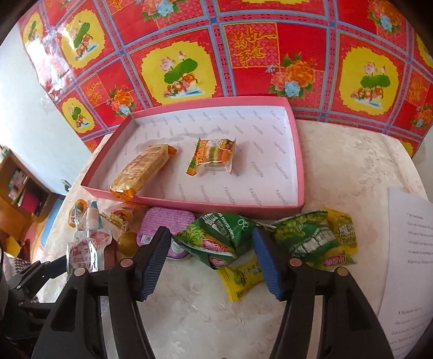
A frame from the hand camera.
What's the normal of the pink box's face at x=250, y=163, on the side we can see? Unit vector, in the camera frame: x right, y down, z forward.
x=-0.19, y=-0.57, z=-0.80

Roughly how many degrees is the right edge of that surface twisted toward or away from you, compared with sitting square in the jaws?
13 degrees toward.

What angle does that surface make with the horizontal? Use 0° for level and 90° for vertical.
1 degree.

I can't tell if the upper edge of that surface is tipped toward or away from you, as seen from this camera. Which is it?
Away.

